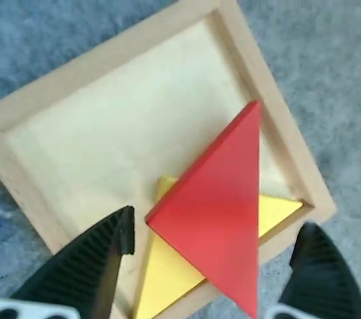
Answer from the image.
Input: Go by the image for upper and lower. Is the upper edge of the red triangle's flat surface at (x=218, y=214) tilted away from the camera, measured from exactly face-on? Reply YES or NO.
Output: NO
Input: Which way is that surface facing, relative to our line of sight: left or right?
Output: right
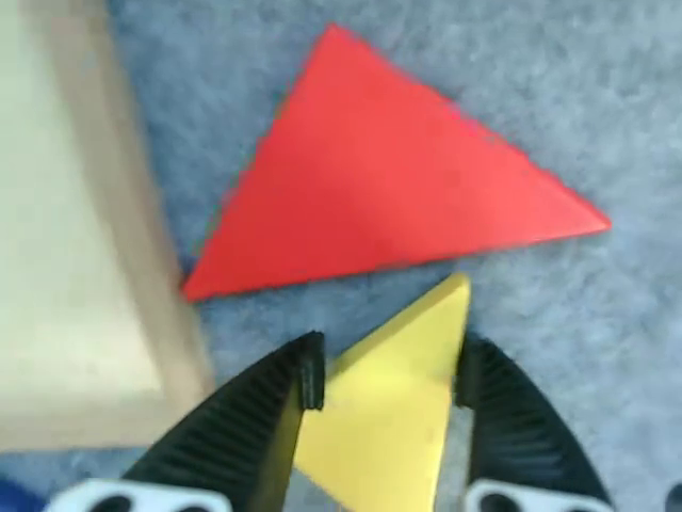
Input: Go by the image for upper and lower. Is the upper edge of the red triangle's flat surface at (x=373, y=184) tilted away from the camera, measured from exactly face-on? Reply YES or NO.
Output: NO
